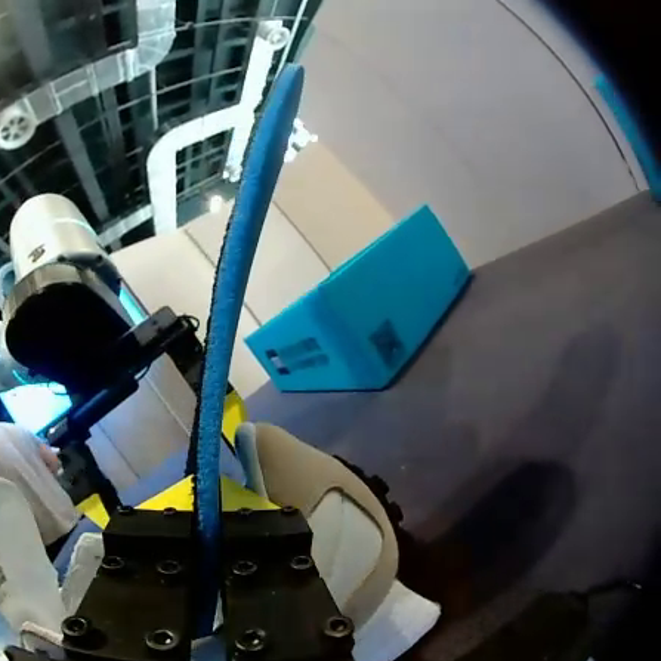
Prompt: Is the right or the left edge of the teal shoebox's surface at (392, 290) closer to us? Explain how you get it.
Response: Normal (right, down, forward): (0.50, -0.18, -0.85)
Result: Left

